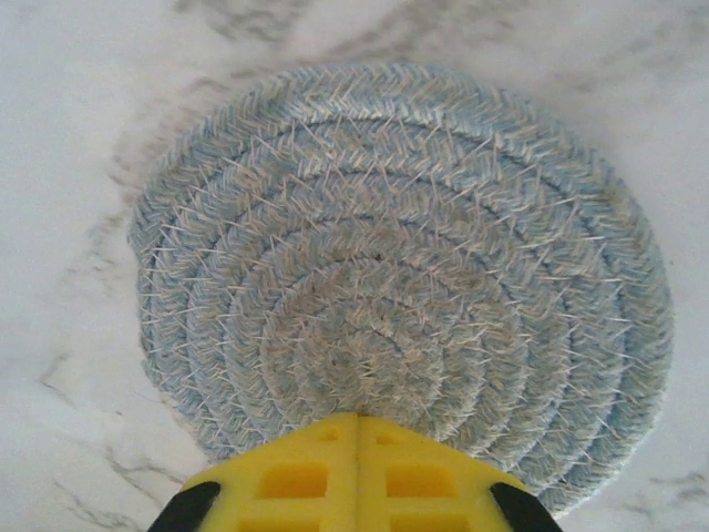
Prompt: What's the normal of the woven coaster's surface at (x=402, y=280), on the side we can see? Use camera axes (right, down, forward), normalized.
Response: (-0.16, 0.32, -0.93)

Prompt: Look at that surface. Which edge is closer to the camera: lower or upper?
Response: The upper edge.

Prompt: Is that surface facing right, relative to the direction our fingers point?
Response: No.

